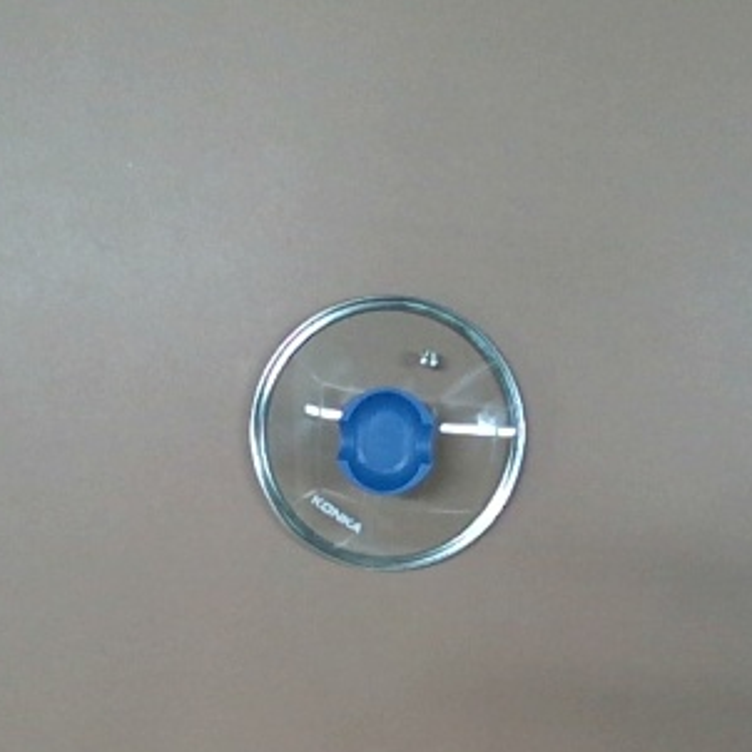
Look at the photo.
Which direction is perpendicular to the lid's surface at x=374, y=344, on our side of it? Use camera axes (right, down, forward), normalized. [-0.01, -0.01, -1.00]
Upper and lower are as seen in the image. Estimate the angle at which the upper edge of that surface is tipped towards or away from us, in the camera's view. Away from us by 2°.
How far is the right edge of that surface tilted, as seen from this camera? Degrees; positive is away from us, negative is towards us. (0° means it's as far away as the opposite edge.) -1
